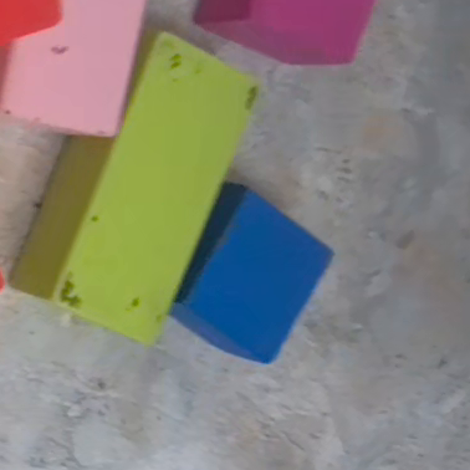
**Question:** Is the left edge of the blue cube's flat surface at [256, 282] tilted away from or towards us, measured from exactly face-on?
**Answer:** towards us

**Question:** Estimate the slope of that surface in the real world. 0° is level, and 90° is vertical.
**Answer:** 1°

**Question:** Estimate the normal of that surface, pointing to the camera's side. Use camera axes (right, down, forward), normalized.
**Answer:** [0.72, 0.18, -0.67]

